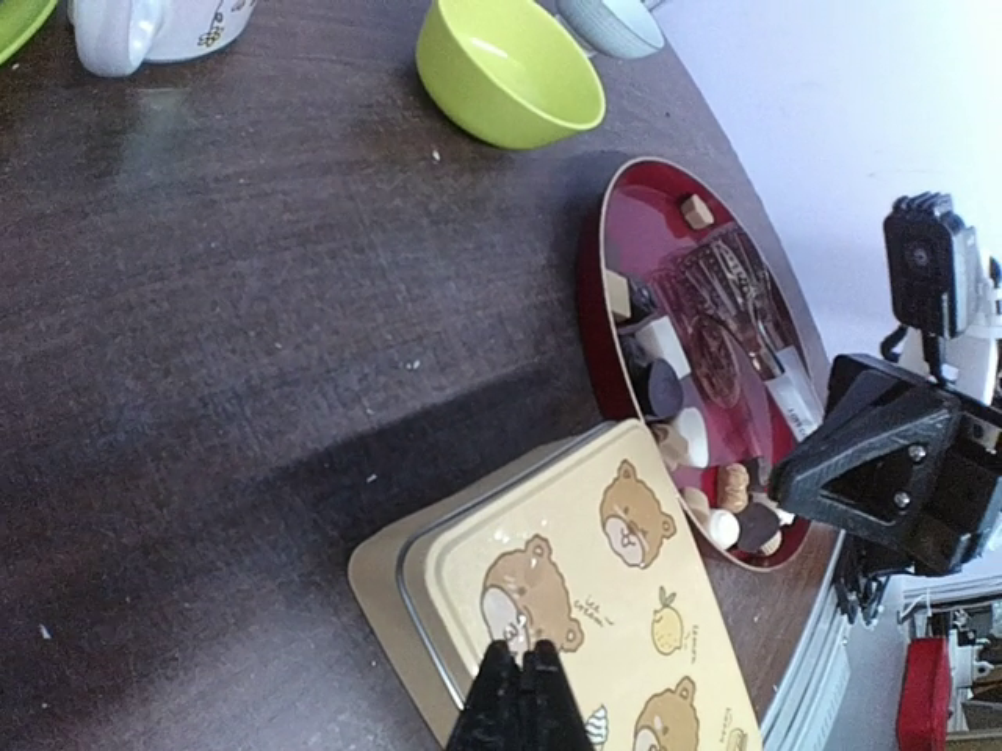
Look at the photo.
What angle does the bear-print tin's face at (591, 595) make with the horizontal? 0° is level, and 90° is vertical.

1 degree

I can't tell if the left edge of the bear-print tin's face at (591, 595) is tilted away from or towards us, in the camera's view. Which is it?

towards

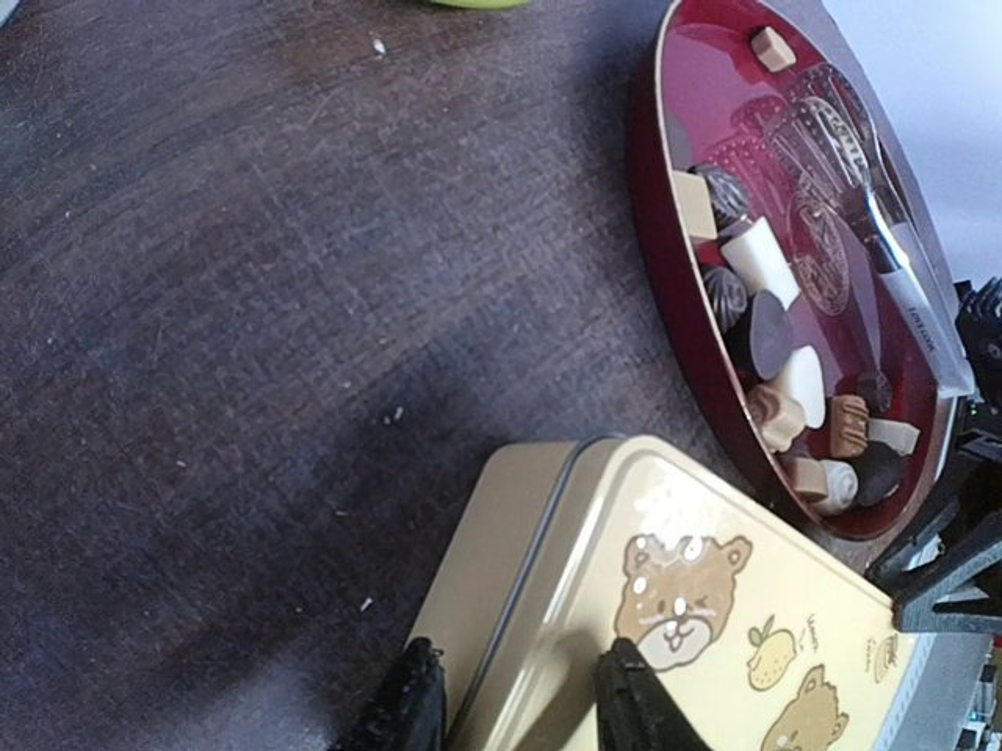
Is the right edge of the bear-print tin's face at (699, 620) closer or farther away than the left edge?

farther away

